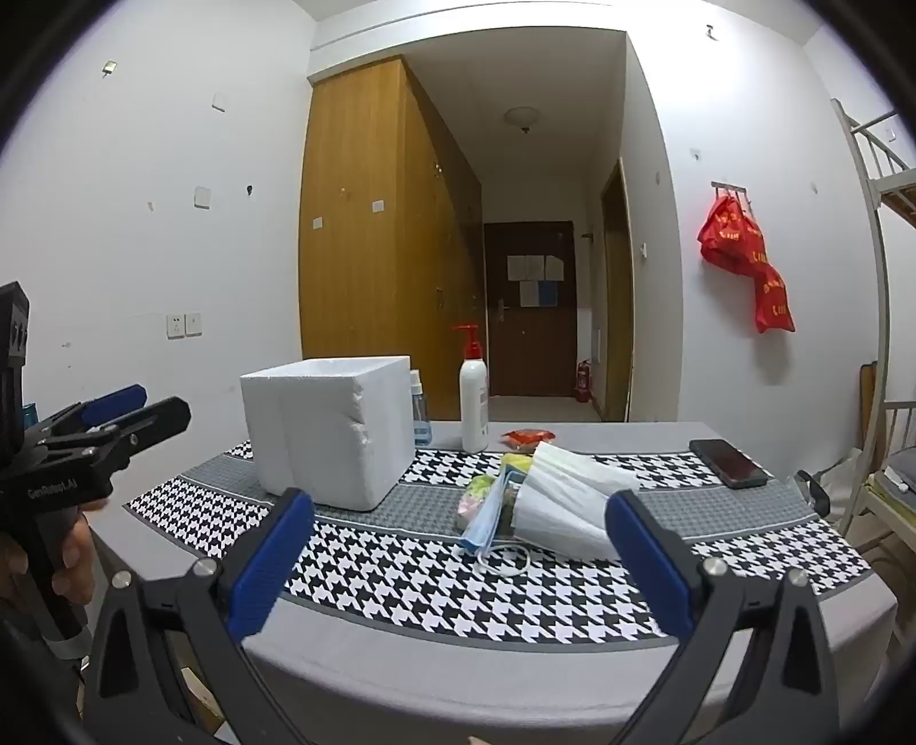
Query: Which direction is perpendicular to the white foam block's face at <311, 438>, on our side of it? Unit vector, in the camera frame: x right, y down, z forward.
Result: [-0.18, 0.16, -0.97]
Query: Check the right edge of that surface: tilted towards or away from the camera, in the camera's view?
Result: towards the camera
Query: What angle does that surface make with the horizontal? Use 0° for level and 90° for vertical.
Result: 90 deg
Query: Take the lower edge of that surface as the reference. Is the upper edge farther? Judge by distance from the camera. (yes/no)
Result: no
